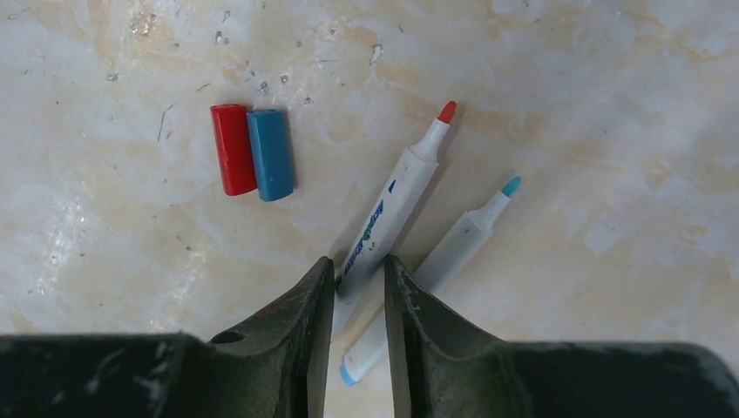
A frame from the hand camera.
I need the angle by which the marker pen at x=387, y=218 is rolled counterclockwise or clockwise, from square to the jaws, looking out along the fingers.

27 degrees clockwise

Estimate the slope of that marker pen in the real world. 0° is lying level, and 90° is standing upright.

0 degrees

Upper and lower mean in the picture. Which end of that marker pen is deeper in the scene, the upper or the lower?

the lower end

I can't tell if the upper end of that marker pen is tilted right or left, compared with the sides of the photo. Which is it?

right

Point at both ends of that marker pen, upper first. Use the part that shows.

x=451, y=101 and x=324, y=334

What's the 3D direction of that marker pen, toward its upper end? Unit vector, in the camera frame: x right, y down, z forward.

[0.43, -0.82, -0.38]

